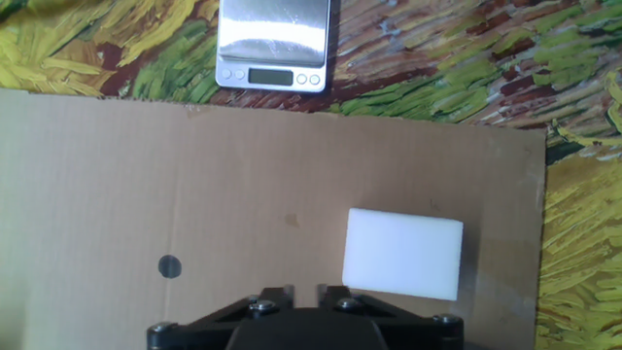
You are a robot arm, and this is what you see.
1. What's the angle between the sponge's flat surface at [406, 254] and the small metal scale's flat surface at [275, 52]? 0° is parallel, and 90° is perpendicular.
6 degrees
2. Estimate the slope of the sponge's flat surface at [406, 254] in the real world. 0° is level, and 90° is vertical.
3 degrees
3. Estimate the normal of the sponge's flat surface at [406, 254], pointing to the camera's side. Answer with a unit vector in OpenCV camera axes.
x=-0.04, y=-0.06, z=-1.00
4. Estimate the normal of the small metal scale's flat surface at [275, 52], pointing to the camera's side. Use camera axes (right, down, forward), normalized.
x=0.01, y=0.04, z=-1.00
